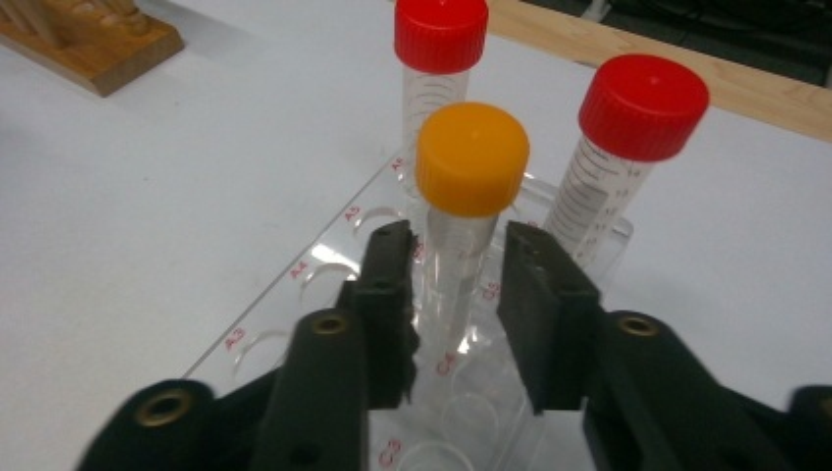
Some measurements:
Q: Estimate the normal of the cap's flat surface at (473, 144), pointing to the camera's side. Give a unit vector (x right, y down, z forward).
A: [0.02, -0.50, -0.86]
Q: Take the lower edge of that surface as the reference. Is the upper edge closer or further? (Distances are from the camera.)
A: Further
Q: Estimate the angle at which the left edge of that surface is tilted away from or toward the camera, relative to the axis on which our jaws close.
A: 0 deg
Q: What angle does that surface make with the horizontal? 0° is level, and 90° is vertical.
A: 4 deg
